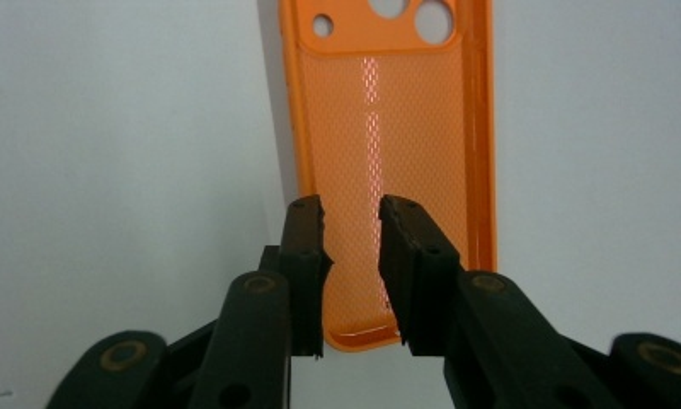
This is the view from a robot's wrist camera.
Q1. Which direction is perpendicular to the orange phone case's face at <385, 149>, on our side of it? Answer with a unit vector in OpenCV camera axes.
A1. [0.27, 0.12, -0.96]

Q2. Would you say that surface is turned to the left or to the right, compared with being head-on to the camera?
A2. right

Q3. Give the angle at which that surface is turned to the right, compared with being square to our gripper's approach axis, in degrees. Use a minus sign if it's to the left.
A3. 12

